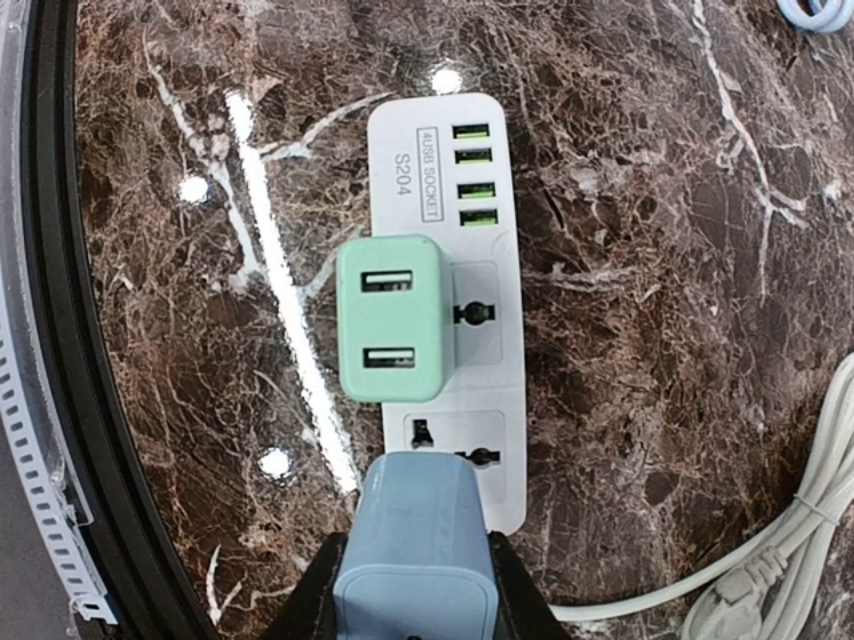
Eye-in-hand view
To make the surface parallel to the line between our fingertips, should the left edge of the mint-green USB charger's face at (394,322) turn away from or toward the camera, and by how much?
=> Turn it toward the camera by 8°.
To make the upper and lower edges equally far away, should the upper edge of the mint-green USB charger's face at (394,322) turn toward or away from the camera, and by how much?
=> Turn it away from the camera by 1°.
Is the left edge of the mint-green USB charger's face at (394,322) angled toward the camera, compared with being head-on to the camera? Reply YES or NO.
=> NO
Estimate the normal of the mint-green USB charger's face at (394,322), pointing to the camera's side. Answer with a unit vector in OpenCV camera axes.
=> (-0.11, 0.02, -0.99)
